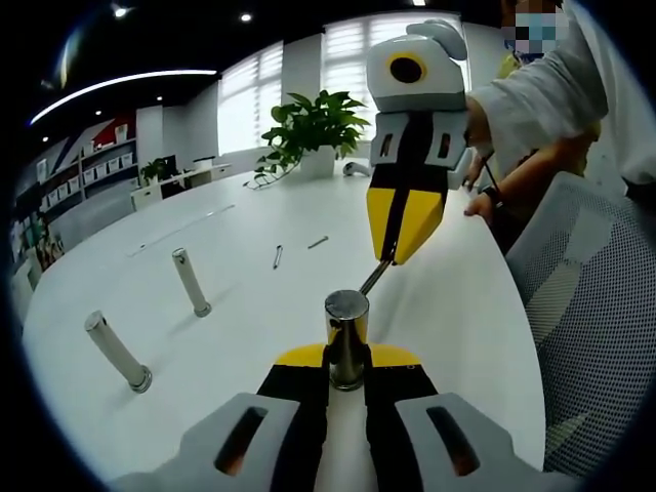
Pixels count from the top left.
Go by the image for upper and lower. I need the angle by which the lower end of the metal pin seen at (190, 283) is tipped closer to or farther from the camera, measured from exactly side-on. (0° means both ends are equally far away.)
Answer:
farther by 29°
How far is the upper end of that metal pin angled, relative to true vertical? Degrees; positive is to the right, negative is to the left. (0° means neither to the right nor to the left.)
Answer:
-1
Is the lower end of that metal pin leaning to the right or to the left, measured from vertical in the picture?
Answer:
right
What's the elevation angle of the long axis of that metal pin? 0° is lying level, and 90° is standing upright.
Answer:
89°
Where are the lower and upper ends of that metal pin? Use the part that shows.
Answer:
(205, 315) and (177, 249)
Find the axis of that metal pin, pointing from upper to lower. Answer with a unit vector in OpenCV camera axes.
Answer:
x=0.04, y=0.89, z=0.46
